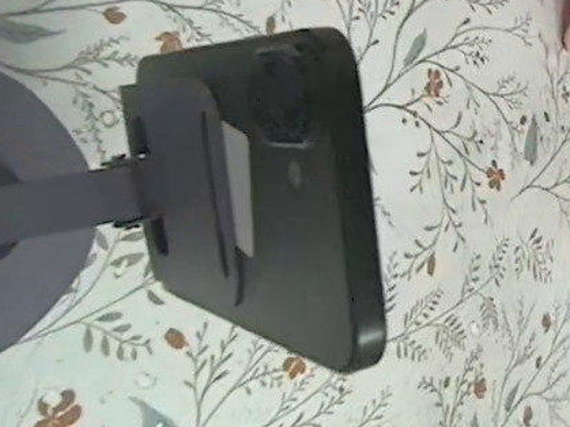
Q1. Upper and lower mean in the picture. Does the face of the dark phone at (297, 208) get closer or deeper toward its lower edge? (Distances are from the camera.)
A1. Deeper.

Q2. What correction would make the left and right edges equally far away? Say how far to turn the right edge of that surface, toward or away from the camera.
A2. Turn it 69 deg away from the camera.

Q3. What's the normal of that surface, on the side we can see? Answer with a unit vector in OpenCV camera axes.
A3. (-0.92, 0.20, -0.35)

